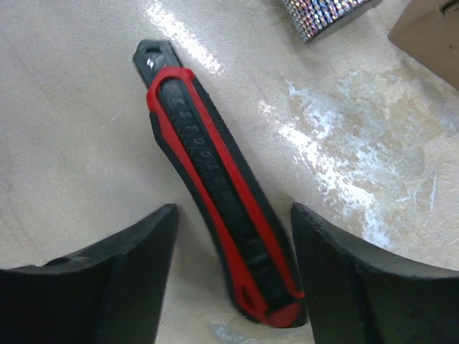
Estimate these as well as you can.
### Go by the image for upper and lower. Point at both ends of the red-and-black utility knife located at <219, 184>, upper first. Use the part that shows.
<146, 39> and <292, 330>

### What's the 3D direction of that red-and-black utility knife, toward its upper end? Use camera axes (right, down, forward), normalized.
[-0.44, -0.89, -0.09]

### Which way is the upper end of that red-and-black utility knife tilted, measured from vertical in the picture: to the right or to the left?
left

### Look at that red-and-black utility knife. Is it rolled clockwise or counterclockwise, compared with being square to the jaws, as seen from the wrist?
CCW

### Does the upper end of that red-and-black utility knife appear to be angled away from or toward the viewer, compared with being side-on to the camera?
toward

